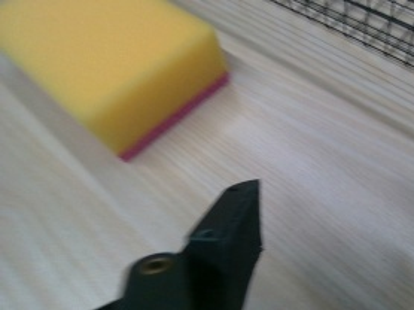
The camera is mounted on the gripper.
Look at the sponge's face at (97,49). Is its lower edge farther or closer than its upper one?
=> closer
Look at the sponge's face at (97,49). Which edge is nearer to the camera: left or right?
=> right
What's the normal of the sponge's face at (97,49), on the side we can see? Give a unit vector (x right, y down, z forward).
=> [-0.32, -0.51, -0.80]
